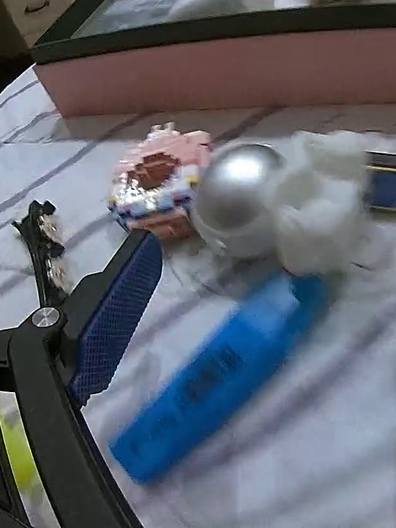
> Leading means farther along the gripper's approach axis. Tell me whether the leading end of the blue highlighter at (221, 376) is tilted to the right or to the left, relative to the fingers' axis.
Right.
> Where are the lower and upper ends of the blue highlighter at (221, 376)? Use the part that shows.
(124, 471) and (313, 270)
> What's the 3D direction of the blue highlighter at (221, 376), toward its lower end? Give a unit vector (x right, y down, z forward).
x=-0.69, y=0.72, z=-0.10
